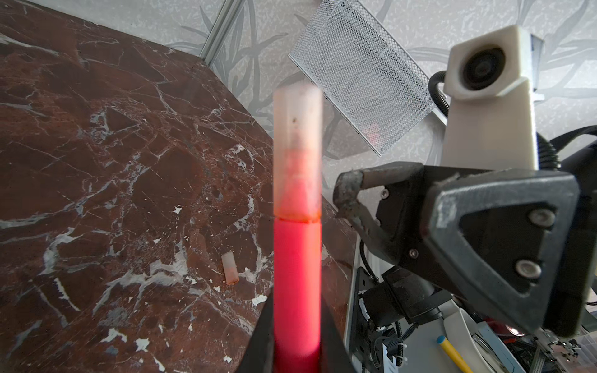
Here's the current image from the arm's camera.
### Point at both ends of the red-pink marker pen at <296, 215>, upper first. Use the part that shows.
<296, 83> and <297, 372>

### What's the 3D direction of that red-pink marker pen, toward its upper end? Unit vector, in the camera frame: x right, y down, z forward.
[-0.01, -1.00, -0.07]

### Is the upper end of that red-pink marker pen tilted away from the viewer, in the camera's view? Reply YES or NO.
NO

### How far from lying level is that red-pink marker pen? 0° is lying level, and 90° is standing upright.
41 degrees

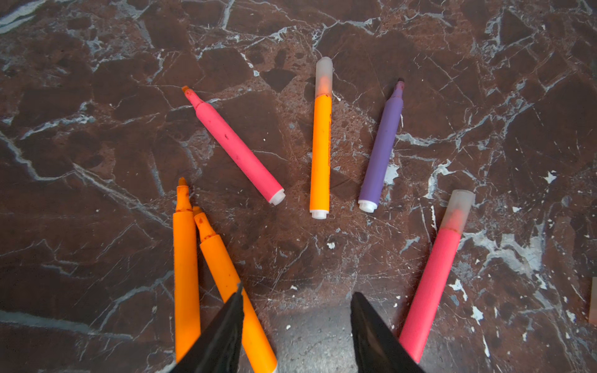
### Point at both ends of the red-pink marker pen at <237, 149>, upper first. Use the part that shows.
<184, 86> and <280, 201>

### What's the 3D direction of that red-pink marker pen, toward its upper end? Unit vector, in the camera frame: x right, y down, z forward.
[-0.67, -0.73, 0.08]

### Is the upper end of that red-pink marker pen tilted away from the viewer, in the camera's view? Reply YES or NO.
YES

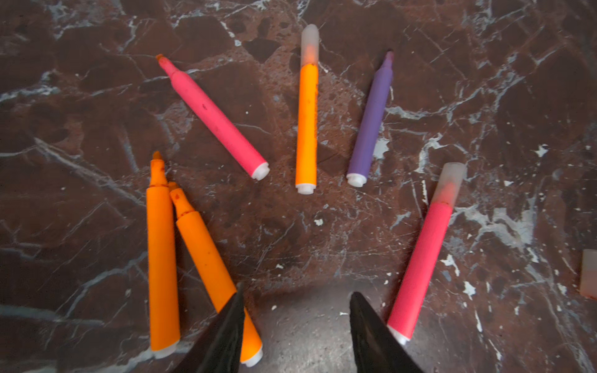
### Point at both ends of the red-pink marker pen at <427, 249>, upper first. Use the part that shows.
<457, 162> and <395, 339>

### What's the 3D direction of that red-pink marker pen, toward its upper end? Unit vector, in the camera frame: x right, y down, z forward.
[0.47, -0.86, 0.21]

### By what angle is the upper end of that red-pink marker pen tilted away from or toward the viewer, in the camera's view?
away by 14 degrees

